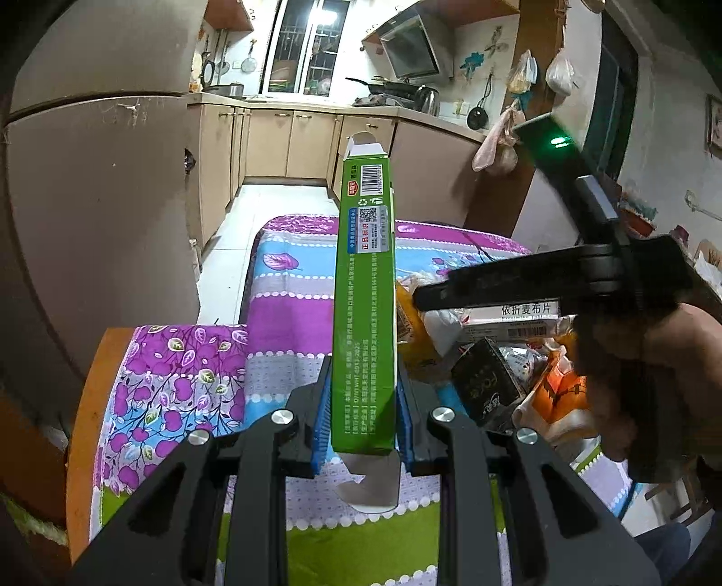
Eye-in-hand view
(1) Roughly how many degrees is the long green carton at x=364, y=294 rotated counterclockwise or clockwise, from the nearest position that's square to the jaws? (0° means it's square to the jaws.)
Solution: 1 degree CW
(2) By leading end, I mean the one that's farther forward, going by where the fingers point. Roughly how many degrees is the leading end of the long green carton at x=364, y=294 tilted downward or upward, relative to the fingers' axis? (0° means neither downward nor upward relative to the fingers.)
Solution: 53 degrees up
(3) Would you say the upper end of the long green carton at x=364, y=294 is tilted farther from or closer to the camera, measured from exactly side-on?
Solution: farther
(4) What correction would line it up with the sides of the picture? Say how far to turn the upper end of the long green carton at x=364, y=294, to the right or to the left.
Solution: turn it 1 degree left
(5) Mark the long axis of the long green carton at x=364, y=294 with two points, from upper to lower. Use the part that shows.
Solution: x=365, y=131 and x=362, y=457
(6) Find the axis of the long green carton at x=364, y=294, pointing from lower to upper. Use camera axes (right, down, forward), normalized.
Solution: x=0.01, y=-0.92, z=0.39
